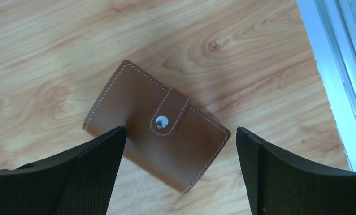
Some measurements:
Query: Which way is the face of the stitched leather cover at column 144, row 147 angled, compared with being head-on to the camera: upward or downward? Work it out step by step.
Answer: Normal (right, down, forward): [-0.08, 0.12, -0.99]
Result: Downward.
